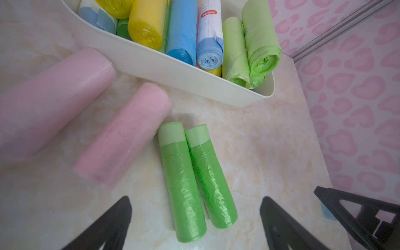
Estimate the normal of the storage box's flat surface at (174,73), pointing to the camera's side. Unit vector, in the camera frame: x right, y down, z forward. (-0.01, 0.96, -0.27)
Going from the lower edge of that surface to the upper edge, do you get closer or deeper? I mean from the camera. closer
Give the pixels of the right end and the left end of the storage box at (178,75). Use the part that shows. (266,107) and (59,31)
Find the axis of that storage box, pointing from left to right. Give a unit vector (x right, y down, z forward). (0.84, 0.16, 0.51)
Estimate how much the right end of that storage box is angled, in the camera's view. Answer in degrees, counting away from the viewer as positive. 28
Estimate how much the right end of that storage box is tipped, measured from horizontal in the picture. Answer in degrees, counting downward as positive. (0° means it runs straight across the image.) 20
